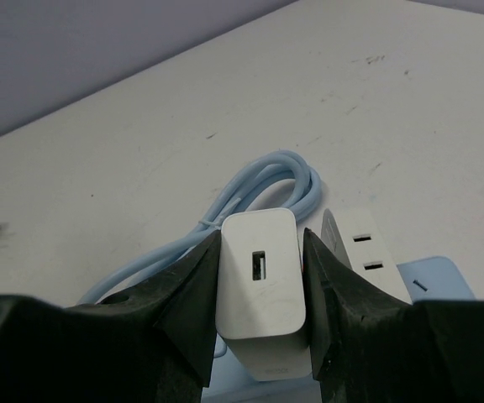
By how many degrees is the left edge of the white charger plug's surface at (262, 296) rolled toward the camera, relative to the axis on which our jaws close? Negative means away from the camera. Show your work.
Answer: Normal (right, down, forward): (-0.09, -0.65, -0.75)
Line between the fingertips: (0.99, 0.00, -0.11)
Result: 0
